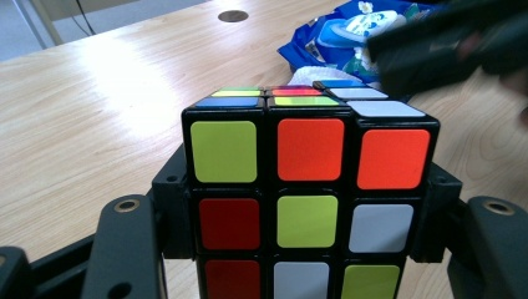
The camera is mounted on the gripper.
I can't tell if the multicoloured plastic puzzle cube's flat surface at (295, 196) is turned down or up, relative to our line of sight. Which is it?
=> Down
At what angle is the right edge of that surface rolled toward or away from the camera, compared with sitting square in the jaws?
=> Toward the camera by 3 degrees
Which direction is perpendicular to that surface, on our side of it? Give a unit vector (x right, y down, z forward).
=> (-0.05, 0.27, -0.96)
